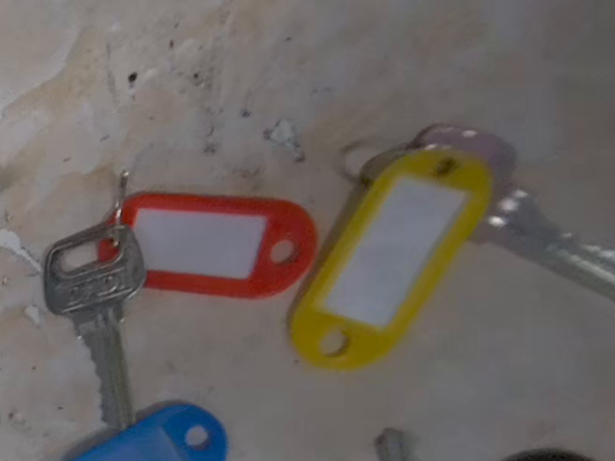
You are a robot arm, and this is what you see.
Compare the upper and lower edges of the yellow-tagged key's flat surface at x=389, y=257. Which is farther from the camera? upper
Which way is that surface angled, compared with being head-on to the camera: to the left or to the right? right
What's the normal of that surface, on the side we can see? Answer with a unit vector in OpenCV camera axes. x=0.32, y=-0.27, z=-0.91
